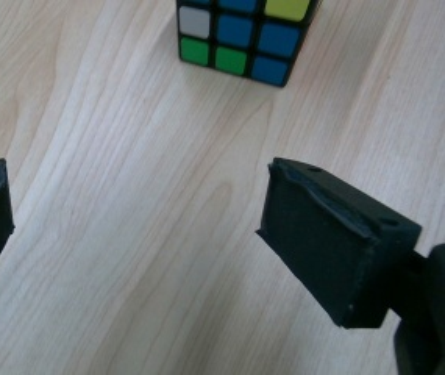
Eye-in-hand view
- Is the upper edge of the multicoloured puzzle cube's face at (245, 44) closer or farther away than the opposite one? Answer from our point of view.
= Closer
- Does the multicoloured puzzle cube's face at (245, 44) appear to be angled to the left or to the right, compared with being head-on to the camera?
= Left
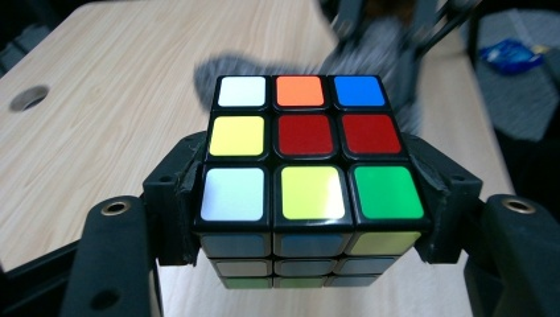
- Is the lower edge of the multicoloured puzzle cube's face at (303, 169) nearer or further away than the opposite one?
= Nearer
